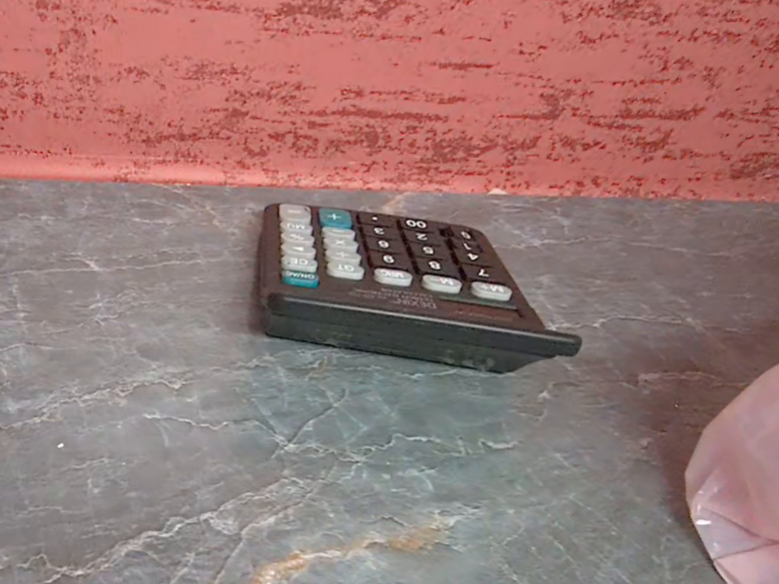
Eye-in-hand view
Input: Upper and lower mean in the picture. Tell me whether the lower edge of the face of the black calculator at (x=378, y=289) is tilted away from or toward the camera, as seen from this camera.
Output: Toward the camera.
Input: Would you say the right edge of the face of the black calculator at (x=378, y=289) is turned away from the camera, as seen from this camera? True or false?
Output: True.
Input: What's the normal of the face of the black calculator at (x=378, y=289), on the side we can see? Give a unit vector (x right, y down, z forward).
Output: x=0.25, y=-0.86, z=-0.43
